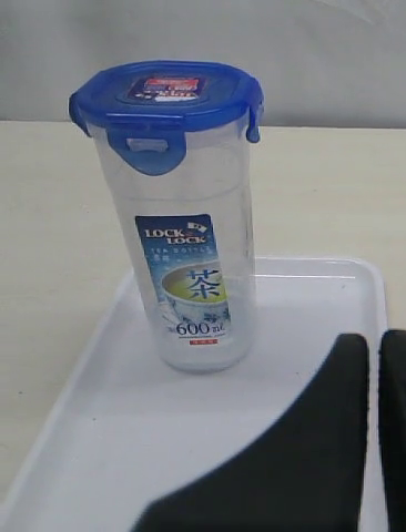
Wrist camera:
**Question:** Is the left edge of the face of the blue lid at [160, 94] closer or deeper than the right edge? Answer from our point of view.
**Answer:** Deeper

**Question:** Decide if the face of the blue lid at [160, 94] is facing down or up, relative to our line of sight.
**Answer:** Up

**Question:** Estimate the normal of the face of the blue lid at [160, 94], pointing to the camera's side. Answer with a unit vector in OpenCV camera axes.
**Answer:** (-0.12, -0.79, -0.60)

